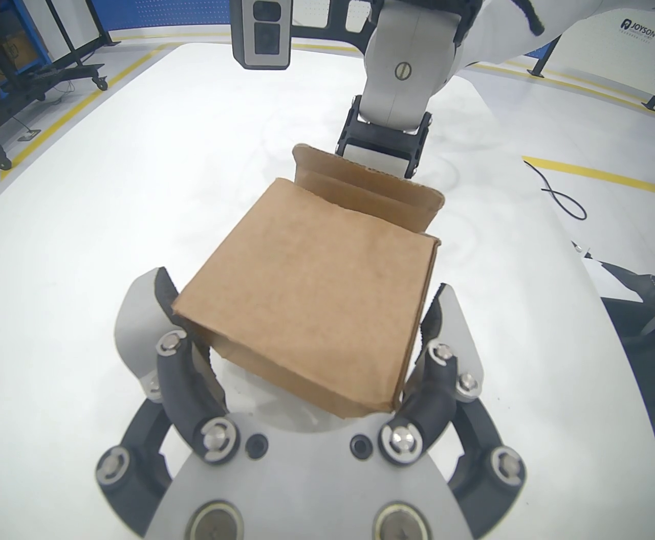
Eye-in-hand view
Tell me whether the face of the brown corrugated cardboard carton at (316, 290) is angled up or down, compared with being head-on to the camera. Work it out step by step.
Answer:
Normal (right, down, forward): [0.14, -0.55, -0.82]
Result: up
